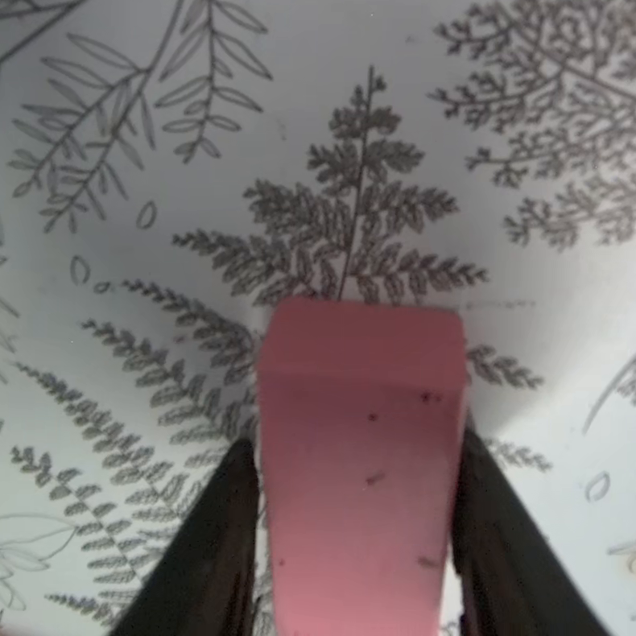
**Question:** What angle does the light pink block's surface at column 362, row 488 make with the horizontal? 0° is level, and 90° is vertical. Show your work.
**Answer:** Normal (right, down, forward): (-0.17, 0.60, -0.78)
Up: (-0.16, 0.63, -0.76)
Result: 2°

